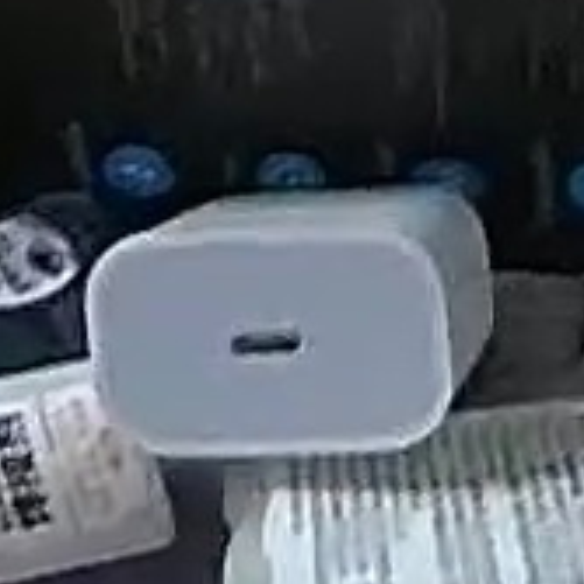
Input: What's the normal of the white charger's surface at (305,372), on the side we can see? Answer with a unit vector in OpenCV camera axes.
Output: (-0.19, 0.14, -0.97)
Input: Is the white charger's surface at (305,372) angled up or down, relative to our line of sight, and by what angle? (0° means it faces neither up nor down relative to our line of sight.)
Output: down by 11 deg
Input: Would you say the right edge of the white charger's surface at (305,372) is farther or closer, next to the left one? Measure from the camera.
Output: closer
